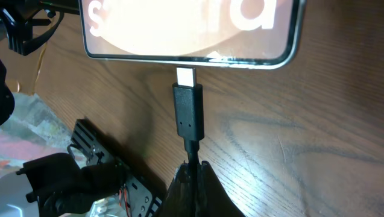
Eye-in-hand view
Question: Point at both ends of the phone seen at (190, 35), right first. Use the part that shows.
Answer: (299, 36) and (82, 34)

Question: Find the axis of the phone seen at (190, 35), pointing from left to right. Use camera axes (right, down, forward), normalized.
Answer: x=0.88, y=0.18, z=-0.45

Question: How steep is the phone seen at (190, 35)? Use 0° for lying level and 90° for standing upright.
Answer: 5°

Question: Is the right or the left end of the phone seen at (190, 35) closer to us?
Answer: right

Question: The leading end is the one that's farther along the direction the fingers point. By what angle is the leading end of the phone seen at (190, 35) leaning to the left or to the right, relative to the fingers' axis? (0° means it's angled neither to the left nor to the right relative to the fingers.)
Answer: 61° left

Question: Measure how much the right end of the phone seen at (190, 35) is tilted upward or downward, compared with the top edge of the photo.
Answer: 1° down

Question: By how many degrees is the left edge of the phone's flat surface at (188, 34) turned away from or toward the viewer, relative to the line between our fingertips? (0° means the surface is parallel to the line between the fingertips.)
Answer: 29° away

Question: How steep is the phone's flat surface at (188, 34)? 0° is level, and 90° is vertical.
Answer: 14°

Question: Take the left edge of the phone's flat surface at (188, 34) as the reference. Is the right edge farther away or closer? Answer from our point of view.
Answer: closer

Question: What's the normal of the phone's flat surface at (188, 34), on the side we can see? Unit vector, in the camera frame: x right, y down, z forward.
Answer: x=-0.47, y=0.17, z=-0.86

